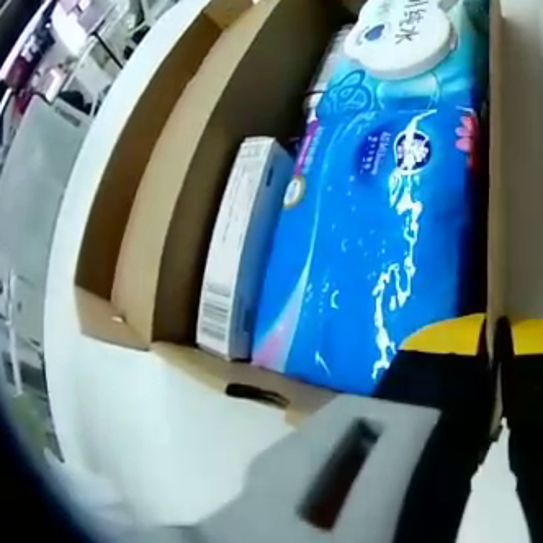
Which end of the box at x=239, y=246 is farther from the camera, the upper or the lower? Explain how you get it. Ends: lower x=225, y=358; upper x=268, y=137
Axis, upper to lower (right, down, forward): (-0.19, 0.97, -0.15)
Result: Upper
